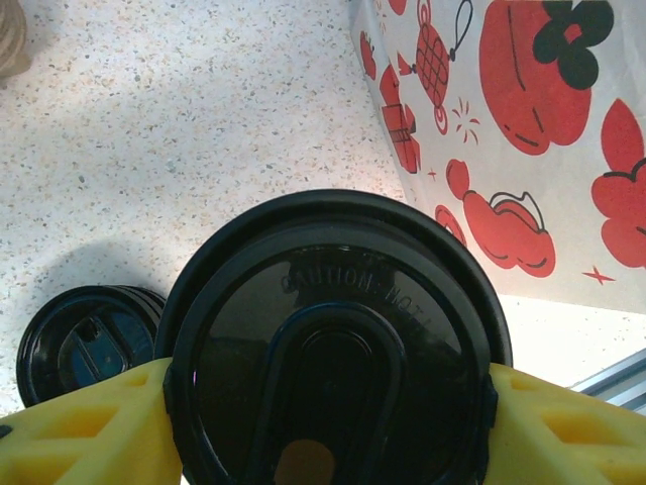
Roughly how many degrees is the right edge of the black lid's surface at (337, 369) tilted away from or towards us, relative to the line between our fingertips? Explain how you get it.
Normal (right, down, forward): x=-0.01, y=0.02, z=-1.00
Line between the fingertips: x=1.00, y=0.00, z=-0.02
Result: 1° away
